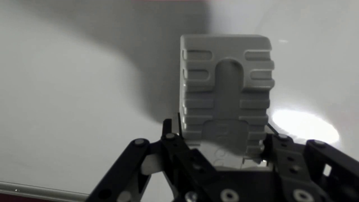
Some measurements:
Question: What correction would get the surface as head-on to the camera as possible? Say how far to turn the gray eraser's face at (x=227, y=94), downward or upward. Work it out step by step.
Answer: Normal (right, down, forward): (0.03, 0.19, -0.98)
Result: Turn it 9° up.

